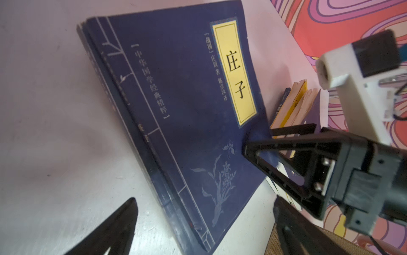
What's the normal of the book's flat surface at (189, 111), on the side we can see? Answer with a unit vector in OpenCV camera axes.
x=0.53, y=0.08, z=-0.85
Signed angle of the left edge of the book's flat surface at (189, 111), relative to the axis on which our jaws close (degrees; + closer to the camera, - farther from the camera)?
32
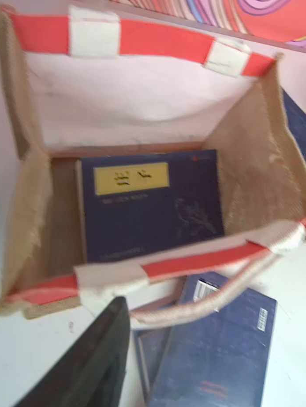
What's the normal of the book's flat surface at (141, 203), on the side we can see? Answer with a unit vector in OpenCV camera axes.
x=0.33, y=-0.09, z=-0.94
